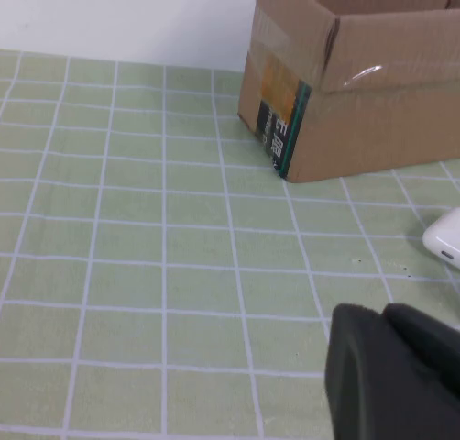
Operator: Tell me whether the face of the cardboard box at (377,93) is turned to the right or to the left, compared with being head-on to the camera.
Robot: To the right
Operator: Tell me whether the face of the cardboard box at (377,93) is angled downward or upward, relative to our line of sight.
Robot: Downward
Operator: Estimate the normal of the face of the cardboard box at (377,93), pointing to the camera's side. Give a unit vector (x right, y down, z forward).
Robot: (0.39, 0.65, -0.66)
